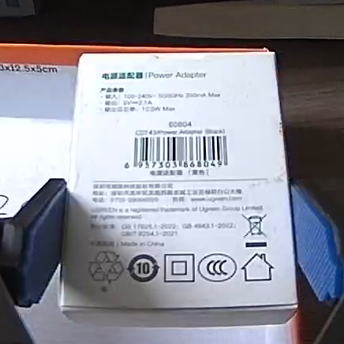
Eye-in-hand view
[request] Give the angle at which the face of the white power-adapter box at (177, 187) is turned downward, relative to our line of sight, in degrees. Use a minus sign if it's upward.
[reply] -22
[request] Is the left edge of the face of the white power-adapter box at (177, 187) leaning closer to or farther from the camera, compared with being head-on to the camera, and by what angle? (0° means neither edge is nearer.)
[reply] 1 degree farther from the camera.
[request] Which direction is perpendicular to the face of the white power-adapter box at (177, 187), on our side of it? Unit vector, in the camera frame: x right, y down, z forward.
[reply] (-0.02, -0.41, -0.91)
